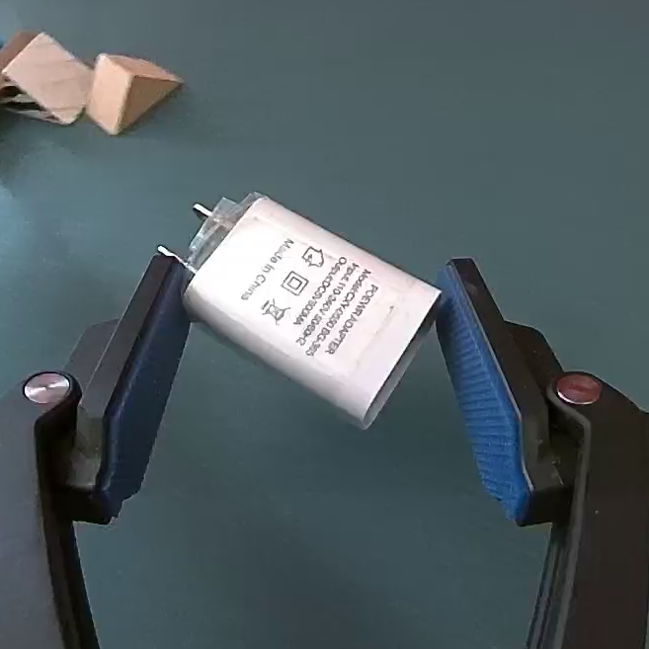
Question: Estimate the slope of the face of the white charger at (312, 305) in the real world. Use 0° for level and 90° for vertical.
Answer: 13 degrees

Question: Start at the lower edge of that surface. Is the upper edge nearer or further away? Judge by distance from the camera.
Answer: further away

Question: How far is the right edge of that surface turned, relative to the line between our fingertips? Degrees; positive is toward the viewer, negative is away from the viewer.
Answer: 4

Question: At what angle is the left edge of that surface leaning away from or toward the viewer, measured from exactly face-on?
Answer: away by 4 degrees

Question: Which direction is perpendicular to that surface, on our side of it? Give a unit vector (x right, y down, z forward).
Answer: x=-0.05, y=-0.28, z=-0.96

